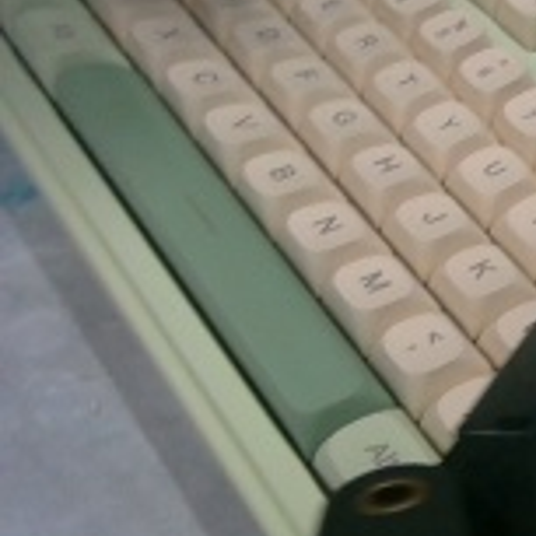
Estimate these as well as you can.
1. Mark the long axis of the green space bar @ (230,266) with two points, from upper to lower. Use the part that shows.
(77,66) and (354,430)
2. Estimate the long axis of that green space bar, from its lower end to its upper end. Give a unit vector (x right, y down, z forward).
x=-0.41, y=-0.62, z=0.67
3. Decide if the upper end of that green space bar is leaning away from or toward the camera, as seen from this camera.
Away
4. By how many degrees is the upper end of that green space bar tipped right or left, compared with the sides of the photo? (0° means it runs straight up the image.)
37 degrees left
